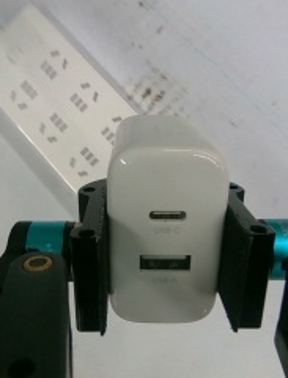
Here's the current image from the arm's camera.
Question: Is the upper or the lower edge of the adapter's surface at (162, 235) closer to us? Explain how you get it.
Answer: Normal (right, down, forward): (0.04, 0.32, -0.95)
Result: upper

